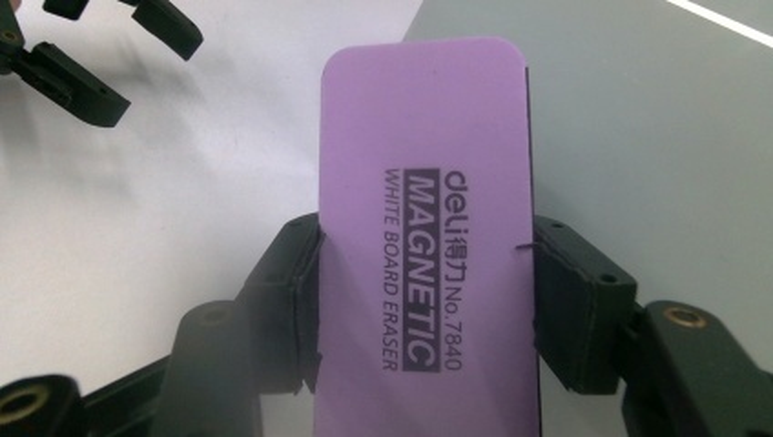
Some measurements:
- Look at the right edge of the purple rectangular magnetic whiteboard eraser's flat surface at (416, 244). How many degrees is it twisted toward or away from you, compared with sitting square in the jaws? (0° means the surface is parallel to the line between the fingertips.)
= toward by 8°
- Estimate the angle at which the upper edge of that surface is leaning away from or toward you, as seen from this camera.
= away by 3°
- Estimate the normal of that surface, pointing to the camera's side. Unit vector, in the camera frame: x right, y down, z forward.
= (-0.12, -0.12, -0.99)
